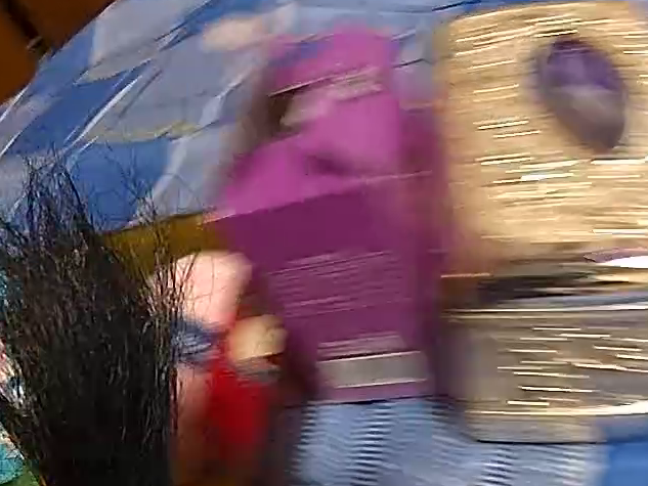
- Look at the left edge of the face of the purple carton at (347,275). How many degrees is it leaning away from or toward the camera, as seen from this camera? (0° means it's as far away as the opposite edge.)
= 6 deg away from the camera
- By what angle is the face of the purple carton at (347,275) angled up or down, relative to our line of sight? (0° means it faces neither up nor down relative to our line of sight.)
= 45 deg down
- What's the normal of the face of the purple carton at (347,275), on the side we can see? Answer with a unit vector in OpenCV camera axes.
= (-0.09, 0.67, -0.74)
